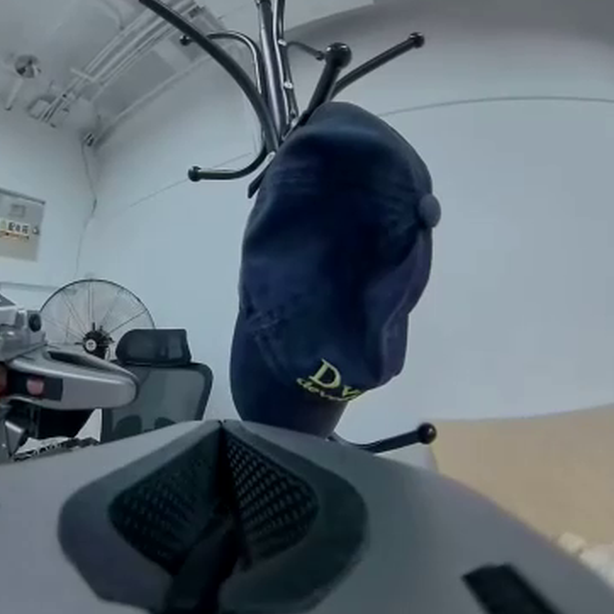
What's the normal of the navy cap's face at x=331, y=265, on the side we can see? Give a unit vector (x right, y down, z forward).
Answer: [-0.30, 0.23, -0.93]
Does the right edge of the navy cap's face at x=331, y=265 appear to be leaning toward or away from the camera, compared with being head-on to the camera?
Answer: toward
